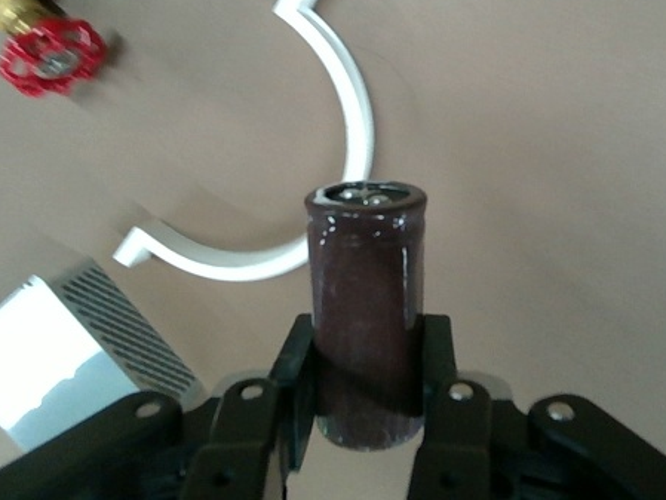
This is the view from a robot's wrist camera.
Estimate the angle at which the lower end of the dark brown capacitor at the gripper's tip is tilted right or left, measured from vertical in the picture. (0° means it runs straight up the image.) right by 2 degrees
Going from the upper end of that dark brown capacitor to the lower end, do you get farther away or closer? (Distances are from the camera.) farther away
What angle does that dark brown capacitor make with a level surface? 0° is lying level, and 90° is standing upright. 3 degrees
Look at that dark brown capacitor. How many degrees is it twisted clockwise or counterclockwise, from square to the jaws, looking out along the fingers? 0 degrees
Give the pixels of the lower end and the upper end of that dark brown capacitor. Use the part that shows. (372,449) and (362,182)
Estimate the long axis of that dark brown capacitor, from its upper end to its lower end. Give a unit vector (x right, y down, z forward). (0.05, 0.95, 0.32)
